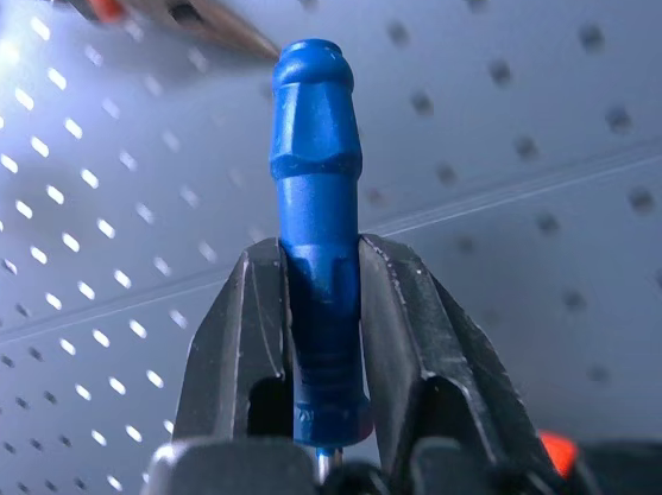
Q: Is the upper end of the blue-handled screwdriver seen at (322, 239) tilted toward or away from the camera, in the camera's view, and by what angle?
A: away by 3°
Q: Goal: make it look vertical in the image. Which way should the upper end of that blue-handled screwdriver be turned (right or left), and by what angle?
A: turn it right by 3°
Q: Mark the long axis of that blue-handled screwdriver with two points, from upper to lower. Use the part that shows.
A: (310, 39) and (333, 450)
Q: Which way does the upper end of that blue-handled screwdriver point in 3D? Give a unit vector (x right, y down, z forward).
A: [-0.05, -1.00, 0.03]
